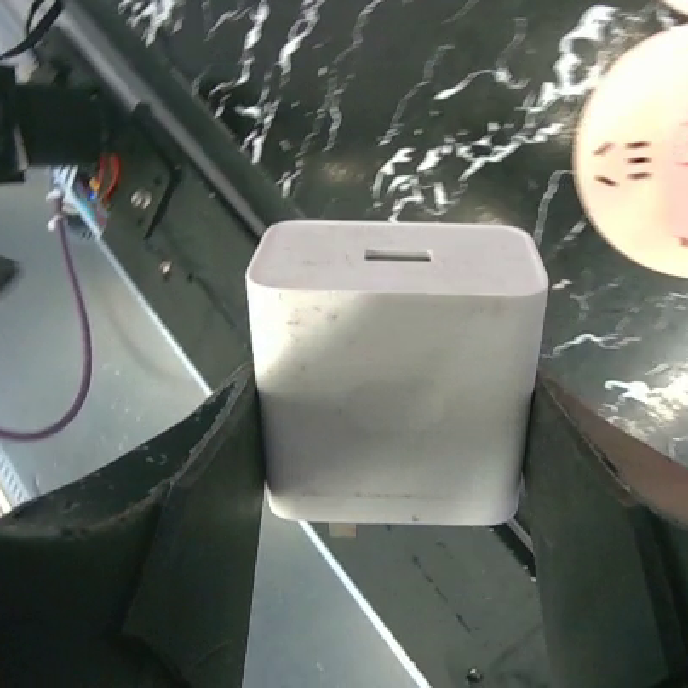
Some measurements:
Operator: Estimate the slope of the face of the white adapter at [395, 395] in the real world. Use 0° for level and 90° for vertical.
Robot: 37°
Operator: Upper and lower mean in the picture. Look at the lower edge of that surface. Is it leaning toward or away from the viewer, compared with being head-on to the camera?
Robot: away
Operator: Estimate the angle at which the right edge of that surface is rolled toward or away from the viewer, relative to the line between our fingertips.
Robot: 0°
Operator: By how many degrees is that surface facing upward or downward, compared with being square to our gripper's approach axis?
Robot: 24° up
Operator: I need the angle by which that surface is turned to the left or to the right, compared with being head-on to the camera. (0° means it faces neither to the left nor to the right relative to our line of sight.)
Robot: 1° left
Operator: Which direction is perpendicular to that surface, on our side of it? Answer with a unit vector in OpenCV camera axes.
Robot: x=-0.08, y=0.50, z=-0.86
